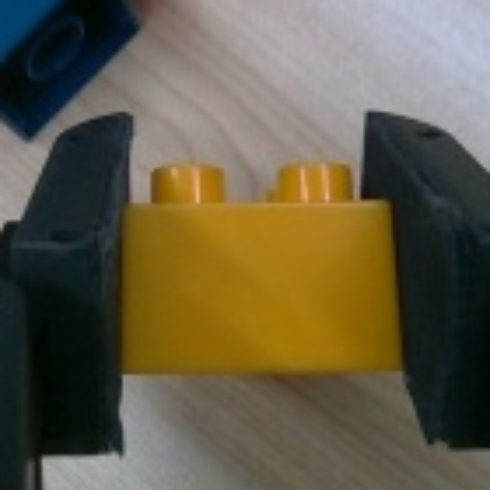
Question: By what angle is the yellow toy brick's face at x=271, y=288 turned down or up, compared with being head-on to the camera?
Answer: Down by 4 deg

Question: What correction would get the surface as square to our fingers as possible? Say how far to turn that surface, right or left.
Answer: Turn it right by 2 deg

